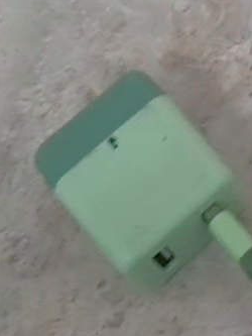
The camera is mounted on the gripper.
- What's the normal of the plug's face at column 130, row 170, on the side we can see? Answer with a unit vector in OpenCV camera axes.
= [-0.32, -0.36, -0.88]
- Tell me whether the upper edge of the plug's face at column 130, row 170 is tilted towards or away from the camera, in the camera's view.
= Away.
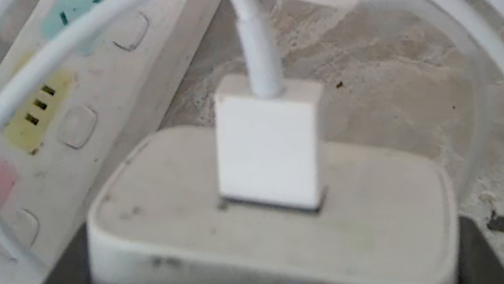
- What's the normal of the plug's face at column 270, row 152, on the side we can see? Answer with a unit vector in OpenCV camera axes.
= [-0.25, 0.44, -0.86]
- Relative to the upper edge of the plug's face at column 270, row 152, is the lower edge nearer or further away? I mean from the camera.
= Further away.
